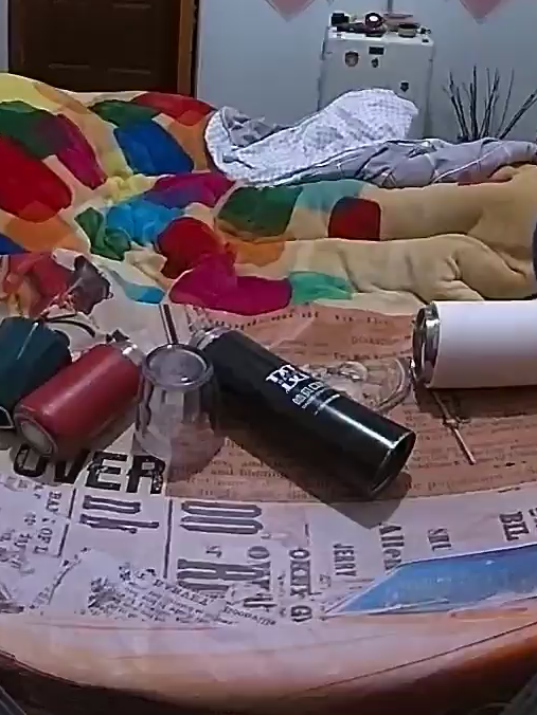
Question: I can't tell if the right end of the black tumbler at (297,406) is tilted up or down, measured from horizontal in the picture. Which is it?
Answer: down

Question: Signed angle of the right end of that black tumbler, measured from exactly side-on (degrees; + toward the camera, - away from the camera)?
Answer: 25

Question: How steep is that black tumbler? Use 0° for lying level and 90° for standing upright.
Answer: 4°

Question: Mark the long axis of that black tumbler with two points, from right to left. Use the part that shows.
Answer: (398,473) and (198,332)

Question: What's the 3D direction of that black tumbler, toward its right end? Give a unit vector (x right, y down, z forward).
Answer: x=0.70, y=0.53, z=-0.47

